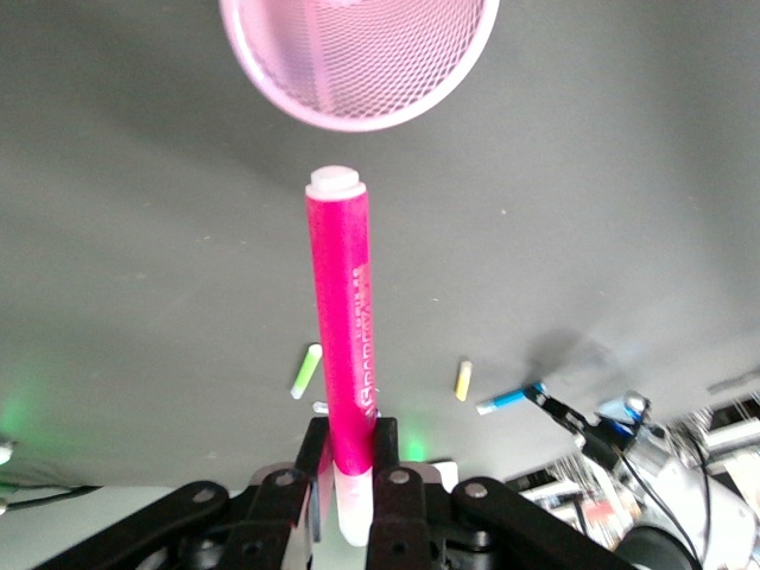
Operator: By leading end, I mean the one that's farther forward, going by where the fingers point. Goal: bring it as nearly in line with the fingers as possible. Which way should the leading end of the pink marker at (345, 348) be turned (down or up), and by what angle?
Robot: turn it 65° up
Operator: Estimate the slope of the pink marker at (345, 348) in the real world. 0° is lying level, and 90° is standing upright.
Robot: 26°
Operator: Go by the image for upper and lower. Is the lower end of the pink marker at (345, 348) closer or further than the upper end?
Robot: further
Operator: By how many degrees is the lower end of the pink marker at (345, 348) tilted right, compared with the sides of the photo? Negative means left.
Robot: 4
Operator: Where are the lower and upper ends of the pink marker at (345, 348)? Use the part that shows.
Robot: (358, 546) and (333, 166)
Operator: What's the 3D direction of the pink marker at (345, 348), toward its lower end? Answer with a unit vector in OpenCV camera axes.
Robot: x=0.01, y=0.87, z=0.48
